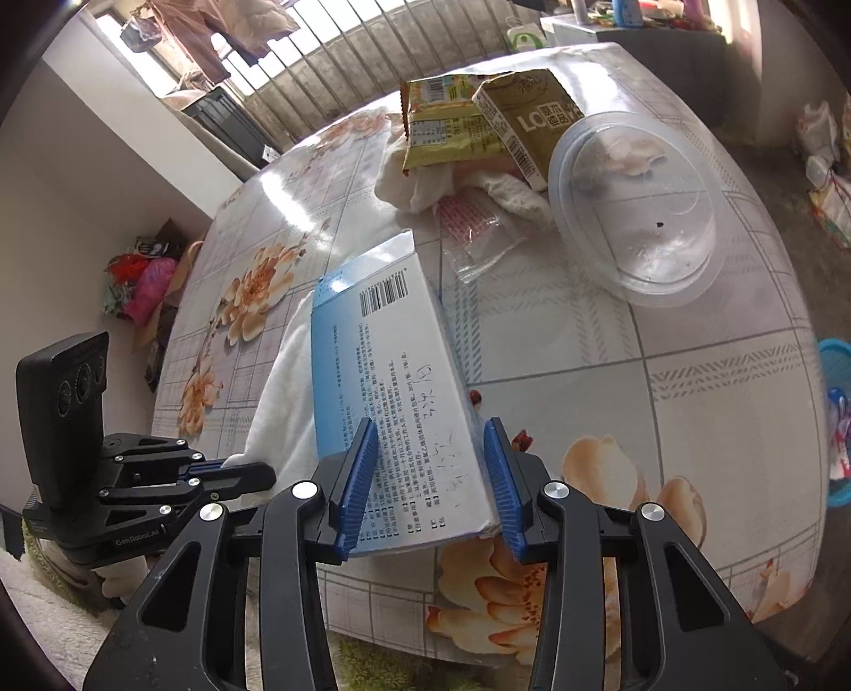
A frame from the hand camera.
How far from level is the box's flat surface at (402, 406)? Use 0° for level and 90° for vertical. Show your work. Normal (right, down, forward): [-0.43, -0.38, -0.81]
Up: [-0.41, -0.40, -0.82]
Result: 2 deg
